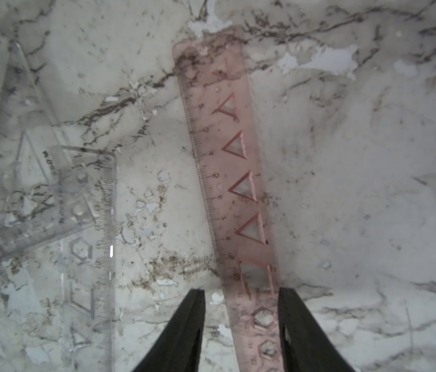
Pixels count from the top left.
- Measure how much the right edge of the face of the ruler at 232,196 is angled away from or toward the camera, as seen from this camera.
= toward the camera by 5 deg
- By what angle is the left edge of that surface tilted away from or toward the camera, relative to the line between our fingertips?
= away from the camera by 4 deg
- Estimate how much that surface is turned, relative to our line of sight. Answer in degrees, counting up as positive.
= -14
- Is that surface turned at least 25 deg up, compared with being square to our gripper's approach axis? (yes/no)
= no
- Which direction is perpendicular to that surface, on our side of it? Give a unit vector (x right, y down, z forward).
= x=-0.15, y=0.19, z=-0.97
